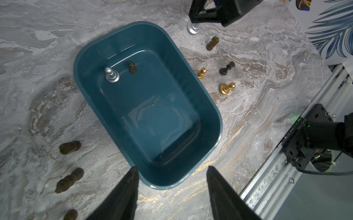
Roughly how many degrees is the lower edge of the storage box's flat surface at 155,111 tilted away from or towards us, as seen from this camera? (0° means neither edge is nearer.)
6 degrees towards
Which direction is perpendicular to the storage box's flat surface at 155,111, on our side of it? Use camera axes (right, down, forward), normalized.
(0.25, -0.11, -0.96)
